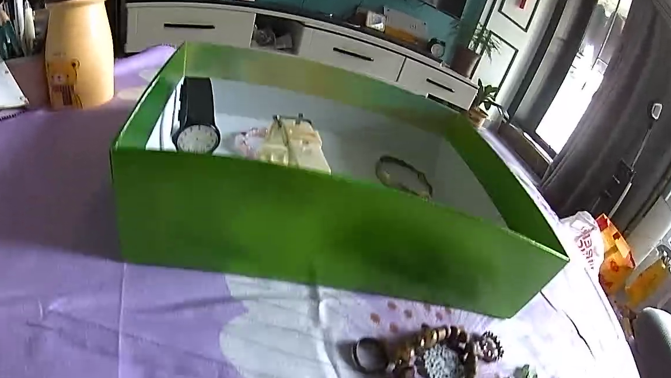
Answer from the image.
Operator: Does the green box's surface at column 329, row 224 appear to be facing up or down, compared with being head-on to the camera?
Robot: Down
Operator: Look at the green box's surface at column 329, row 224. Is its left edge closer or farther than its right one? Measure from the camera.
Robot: Closer
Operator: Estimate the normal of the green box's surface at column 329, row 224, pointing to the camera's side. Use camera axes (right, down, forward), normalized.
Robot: (0.15, 0.59, -0.79)
